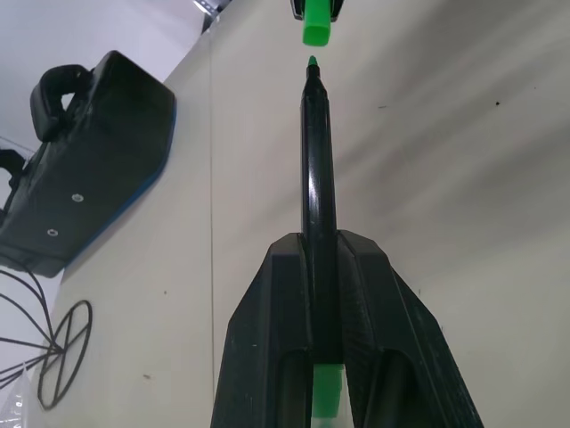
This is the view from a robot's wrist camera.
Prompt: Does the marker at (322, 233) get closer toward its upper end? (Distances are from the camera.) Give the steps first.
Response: Ends: upper (312, 56); lower (331, 418)
Axis, lower to upper (right, down, forward): (0.00, -0.87, 0.49)
Result: no

